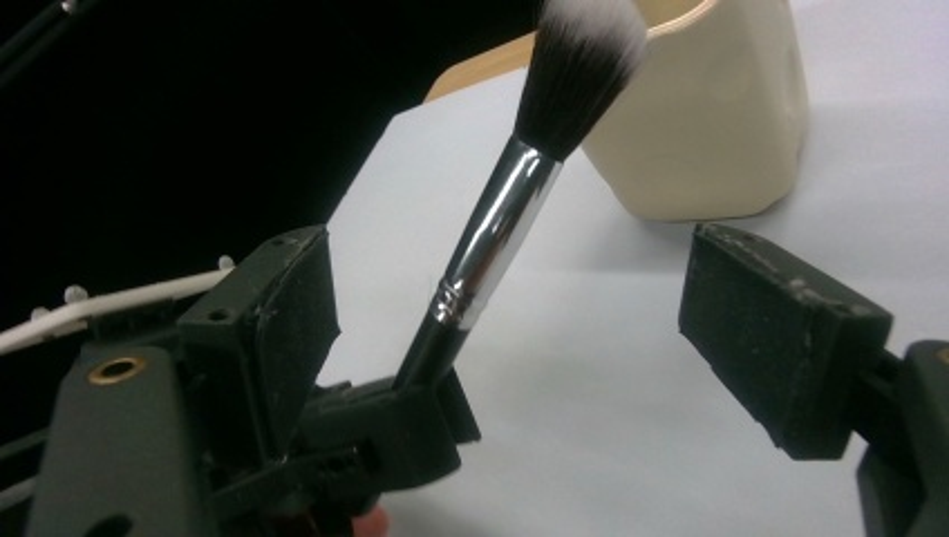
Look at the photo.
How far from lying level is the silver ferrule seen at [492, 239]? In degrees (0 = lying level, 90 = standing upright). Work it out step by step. Ends: upper [540, 150]; lower [446, 326]
Axis, lower to upper (right, down, forward): (0.45, -0.85, -0.28)
Up: (-0.58, -0.55, -0.60)
Result: 22°
